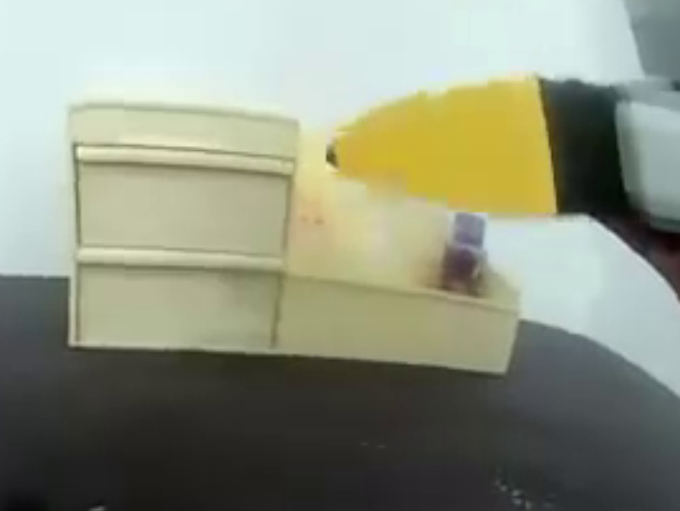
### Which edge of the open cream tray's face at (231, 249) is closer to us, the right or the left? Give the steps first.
Normal (right, down, forward): x=0.41, y=0.20, z=-0.89
Result: left

